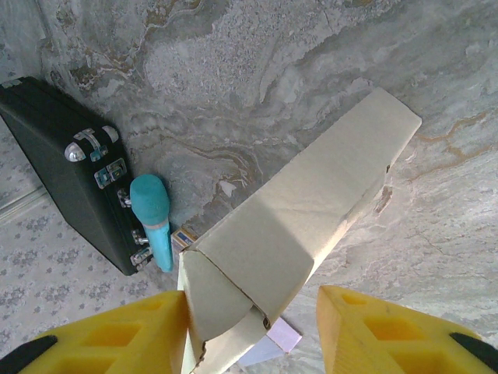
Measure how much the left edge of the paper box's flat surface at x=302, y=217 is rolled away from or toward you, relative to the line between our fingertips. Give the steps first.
Normal (right, down, forward): (0.23, -0.52, -0.82)
Line between the fingertips: (1.00, -0.02, -0.01)
Result: 15° toward me
